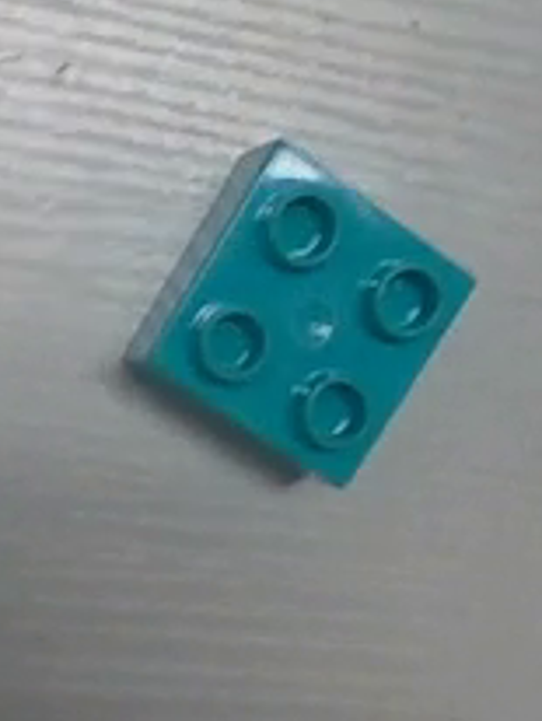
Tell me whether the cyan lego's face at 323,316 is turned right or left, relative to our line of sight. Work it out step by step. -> Normal (right, down, forward): [0.25, 0.04, -0.97]
Result: right
